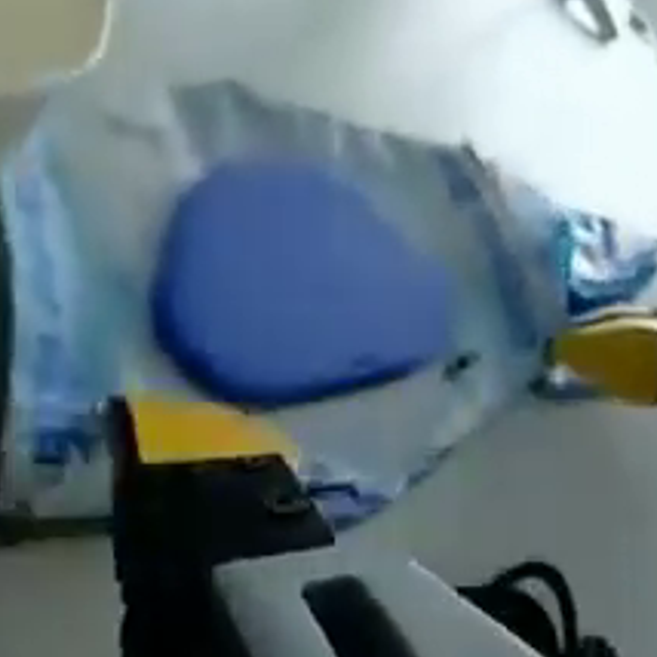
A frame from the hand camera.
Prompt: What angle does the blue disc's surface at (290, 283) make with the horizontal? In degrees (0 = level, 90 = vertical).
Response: 3°

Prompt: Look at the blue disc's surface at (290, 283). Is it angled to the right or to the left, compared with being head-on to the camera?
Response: to the right

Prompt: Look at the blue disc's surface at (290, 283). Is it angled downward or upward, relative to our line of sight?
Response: upward

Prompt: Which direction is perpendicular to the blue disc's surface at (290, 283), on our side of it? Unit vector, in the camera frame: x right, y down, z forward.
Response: (0.65, -0.39, -0.65)

